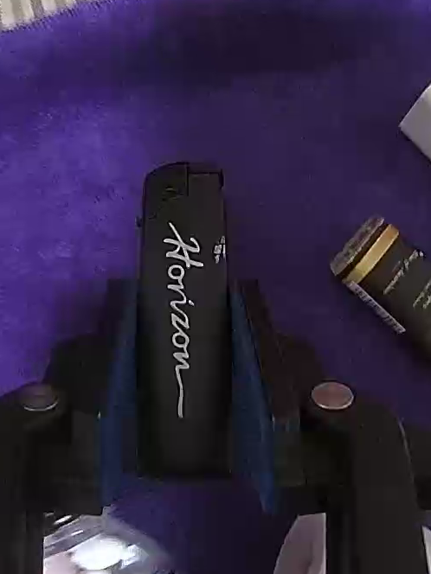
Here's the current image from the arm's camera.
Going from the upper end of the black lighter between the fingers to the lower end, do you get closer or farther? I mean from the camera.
closer

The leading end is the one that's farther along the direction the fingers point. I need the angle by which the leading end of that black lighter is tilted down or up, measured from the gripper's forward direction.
up by 47 degrees

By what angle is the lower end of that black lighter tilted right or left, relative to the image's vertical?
right by 2 degrees

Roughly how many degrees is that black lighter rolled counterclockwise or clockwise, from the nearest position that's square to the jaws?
counterclockwise by 2 degrees

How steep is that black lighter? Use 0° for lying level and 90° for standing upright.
2 degrees

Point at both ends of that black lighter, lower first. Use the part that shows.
column 189, row 476 and column 180, row 162

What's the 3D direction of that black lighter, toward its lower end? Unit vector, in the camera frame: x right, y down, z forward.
(0.05, 0.97, -0.24)

